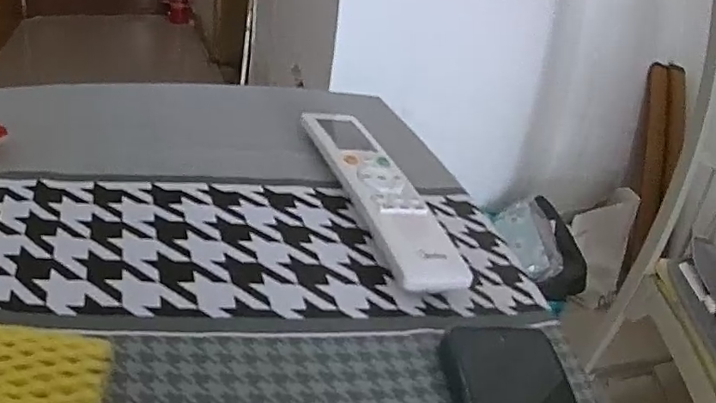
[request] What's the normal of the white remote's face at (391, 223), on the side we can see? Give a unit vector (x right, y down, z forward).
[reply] x=0.25, y=-0.83, z=-0.49
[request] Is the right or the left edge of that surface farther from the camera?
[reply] right
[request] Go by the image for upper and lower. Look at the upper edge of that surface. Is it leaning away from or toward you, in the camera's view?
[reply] away
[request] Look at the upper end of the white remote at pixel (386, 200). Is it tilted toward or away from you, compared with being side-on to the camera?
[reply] away
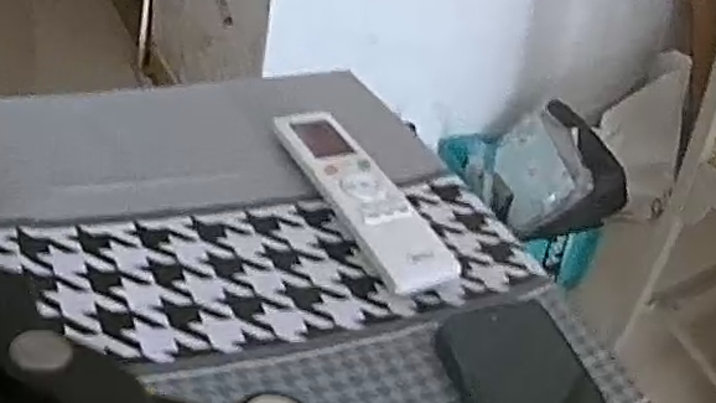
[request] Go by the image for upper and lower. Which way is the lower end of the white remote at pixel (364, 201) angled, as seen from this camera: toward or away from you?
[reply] toward
